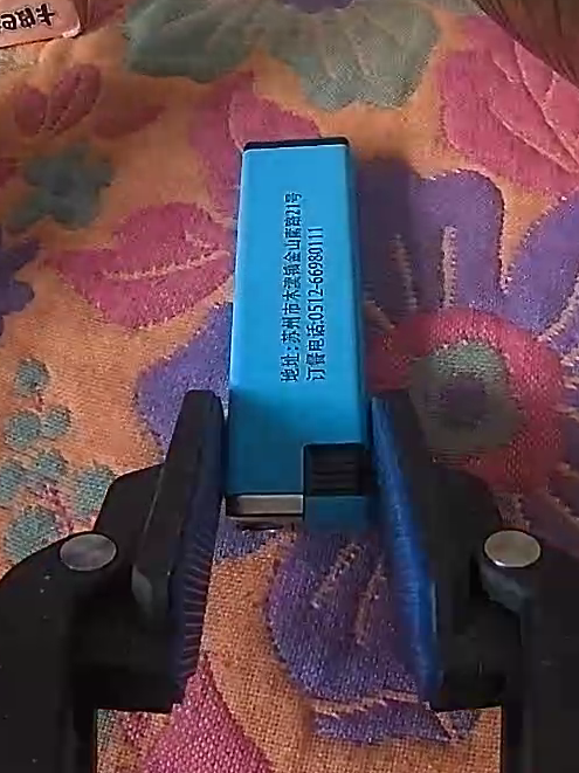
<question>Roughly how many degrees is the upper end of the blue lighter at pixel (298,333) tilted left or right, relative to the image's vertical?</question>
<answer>Right by 2 degrees</answer>
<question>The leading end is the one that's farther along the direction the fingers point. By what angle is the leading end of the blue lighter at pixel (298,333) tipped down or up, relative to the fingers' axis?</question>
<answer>Up by 38 degrees</answer>
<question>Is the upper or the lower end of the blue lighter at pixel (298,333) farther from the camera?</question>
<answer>Upper</answer>
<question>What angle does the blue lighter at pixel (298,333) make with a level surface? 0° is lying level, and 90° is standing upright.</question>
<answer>0 degrees</answer>
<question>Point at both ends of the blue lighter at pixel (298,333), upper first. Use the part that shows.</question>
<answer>(303,137) and (292,527)</answer>
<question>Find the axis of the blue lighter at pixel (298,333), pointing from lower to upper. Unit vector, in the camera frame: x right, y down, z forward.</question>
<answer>[0.03, -0.91, 0.42]</answer>
